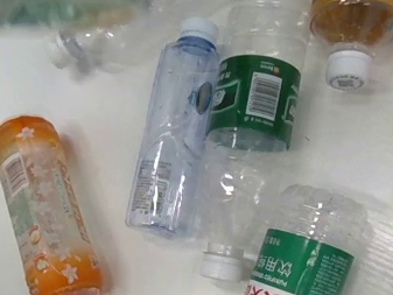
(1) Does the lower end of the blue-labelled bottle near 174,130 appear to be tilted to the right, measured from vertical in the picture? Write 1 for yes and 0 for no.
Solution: 0
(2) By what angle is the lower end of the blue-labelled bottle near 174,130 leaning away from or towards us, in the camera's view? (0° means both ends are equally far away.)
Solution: 21° towards us
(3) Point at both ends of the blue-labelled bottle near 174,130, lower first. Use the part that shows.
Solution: 154,234 and 196,16
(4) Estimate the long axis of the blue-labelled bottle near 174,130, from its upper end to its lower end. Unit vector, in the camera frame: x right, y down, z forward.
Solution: (-0.17, 0.93, -0.32)
